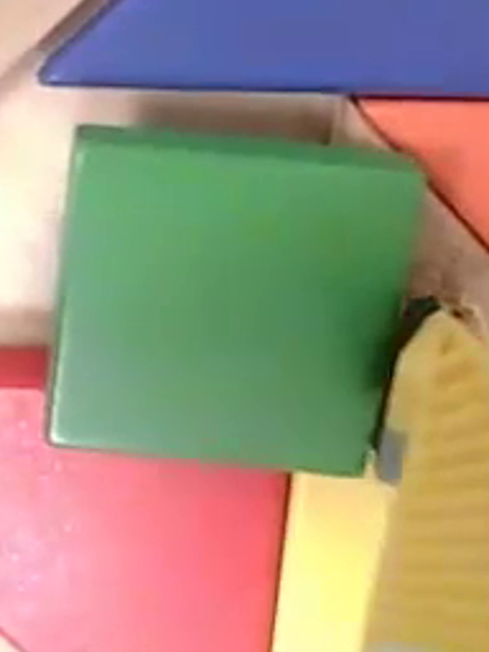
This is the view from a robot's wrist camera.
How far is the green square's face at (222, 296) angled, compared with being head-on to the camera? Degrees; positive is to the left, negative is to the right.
-7
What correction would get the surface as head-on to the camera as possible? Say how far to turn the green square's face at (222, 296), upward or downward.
turn it up by 24 deg
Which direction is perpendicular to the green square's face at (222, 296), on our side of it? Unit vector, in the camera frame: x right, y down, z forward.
[0.13, 0.43, -0.89]
